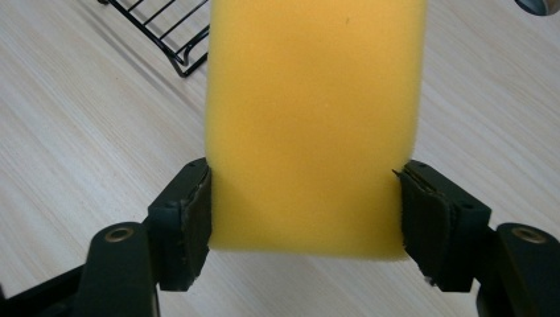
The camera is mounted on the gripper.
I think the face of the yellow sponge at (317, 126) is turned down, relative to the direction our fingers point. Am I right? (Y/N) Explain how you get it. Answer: Normal (right, down, forward): x=-0.04, y=0.09, z=-1.00
Fingers: x=-0.01, y=-0.31, z=0.95
Result: N
